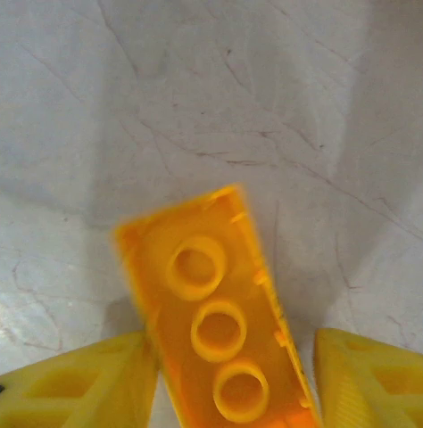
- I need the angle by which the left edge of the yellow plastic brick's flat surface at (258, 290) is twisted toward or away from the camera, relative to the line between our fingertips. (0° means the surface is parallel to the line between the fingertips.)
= Toward the camera by 6°.
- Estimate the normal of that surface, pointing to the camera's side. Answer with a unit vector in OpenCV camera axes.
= (0.05, -0.09, -0.99)
